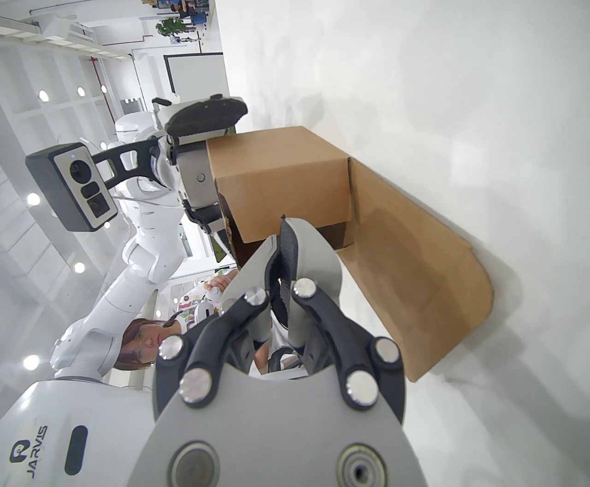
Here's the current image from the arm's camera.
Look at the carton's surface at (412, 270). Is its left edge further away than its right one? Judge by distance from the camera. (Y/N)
Y
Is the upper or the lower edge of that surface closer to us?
The upper edge.
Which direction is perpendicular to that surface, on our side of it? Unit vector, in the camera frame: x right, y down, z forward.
x=-0.94, y=0.23, z=-0.25
